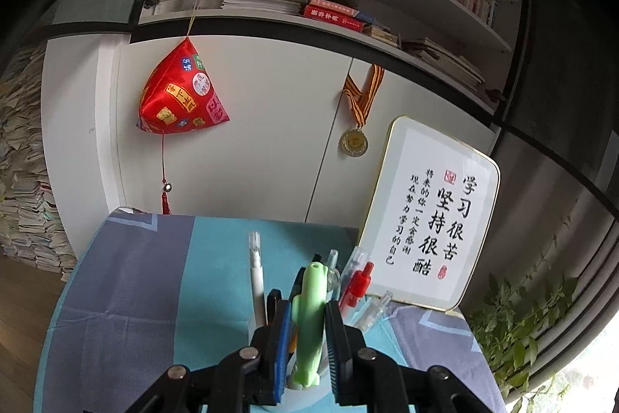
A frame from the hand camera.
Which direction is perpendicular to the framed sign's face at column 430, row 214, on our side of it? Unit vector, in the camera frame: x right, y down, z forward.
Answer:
(-0.02, 0.07, -1.00)
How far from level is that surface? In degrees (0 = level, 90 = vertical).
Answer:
65°.
